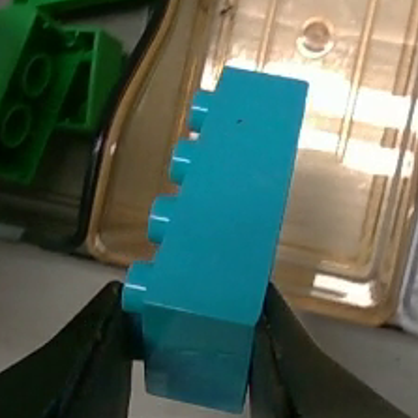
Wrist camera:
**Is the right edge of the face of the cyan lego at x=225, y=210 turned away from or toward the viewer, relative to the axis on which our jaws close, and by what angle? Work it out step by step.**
Normal (right, down, forward): x=0.04, y=-0.65, z=-0.76
Line between the fingertips: x=1.00, y=0.01, z=-0.02
Result: 3° away

